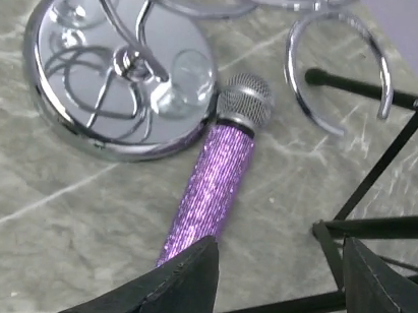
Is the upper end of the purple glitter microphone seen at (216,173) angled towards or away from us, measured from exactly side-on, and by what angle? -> Away by 13°.
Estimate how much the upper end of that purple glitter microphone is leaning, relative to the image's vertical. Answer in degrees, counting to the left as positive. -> -23
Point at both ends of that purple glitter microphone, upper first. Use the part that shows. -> (258,77) and (174,271)
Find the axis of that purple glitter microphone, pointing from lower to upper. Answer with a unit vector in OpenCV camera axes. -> x=0.39, y=-0.89, z=0.24
